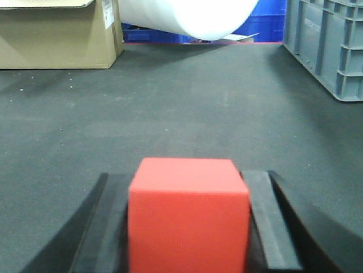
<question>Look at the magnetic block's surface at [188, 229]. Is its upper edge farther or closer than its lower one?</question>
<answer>closer</answer>
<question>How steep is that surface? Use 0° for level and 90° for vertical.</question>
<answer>77°</answer>
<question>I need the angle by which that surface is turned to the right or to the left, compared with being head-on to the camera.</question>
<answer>3° right</answer>
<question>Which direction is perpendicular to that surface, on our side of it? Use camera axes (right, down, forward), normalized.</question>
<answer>x=0.03, y=0.30, z=-0.95</answer>
